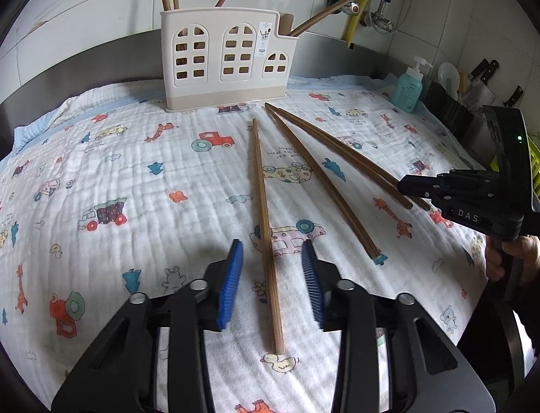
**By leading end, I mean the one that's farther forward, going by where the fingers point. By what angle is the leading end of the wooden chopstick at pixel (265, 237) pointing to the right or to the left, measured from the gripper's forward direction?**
7 degrees left

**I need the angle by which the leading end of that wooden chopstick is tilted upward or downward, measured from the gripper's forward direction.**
34 degrees up

